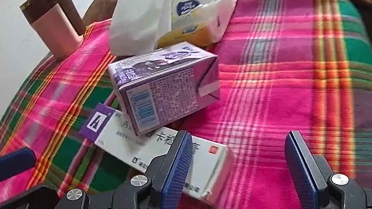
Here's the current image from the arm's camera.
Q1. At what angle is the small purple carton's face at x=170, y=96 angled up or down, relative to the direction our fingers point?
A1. Down by 10°.

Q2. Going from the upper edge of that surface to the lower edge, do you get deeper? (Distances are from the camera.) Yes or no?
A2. Yes.

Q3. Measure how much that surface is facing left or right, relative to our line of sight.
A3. Right by 26°.

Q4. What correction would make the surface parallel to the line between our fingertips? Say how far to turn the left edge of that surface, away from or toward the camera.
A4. Turn it away from the camera by 39°.

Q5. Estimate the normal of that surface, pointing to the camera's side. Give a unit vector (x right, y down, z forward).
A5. [0.46, 0.41, -0.79]

